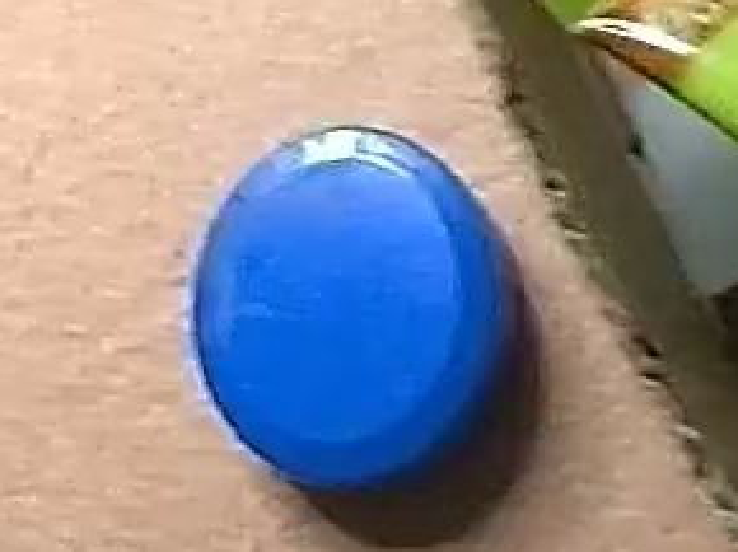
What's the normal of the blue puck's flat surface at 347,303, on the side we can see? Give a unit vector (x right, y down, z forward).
[-0.38, -0.25, -0.89]
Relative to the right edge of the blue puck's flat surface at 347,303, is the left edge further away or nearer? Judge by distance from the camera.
further away
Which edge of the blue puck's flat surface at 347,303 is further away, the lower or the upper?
upper
